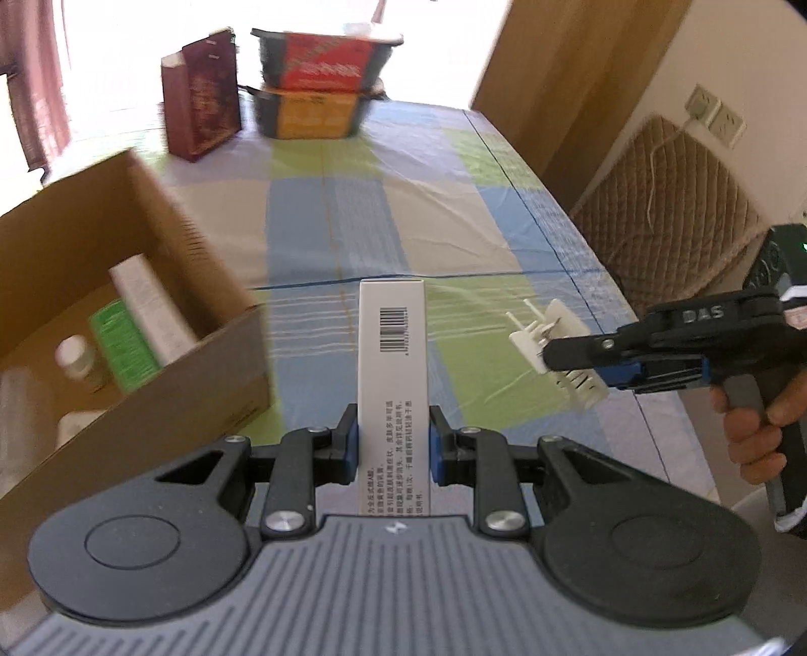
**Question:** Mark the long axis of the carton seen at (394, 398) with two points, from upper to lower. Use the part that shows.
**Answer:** (392, 279) and (396, 516)

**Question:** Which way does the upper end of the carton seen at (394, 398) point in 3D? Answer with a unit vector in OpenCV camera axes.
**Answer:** x=-0.02, y=-0.97, z=0.25

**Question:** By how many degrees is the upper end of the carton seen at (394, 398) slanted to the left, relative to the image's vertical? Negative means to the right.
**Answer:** 1

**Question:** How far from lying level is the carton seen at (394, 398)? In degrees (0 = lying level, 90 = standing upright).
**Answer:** 19°.

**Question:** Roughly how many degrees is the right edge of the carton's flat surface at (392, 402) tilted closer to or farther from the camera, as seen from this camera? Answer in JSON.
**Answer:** {"direction": "closer", "degrees": 2}

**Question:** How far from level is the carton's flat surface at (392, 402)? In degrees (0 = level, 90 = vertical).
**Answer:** 24°.

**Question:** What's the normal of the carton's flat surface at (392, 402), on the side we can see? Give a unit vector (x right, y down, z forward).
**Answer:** x=0.00, y=-0.25, z=-0.97

